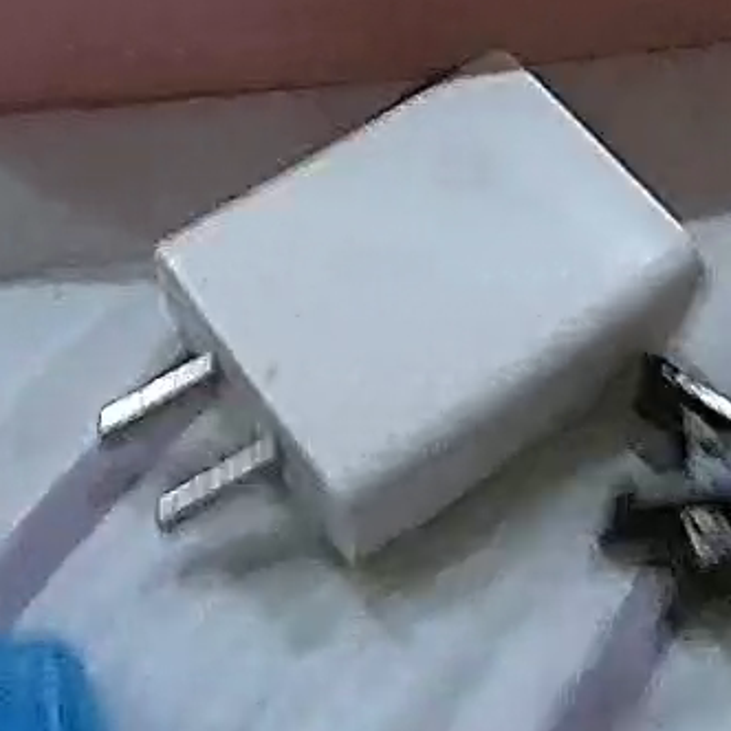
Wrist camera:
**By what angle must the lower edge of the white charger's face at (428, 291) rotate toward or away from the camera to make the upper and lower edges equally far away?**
turn it 27 degrees away from the camera

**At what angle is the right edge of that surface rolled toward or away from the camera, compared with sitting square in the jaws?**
3 degrees toward

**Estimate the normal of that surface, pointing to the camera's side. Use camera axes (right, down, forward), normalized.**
(-0.01, -0.40, -0.91)

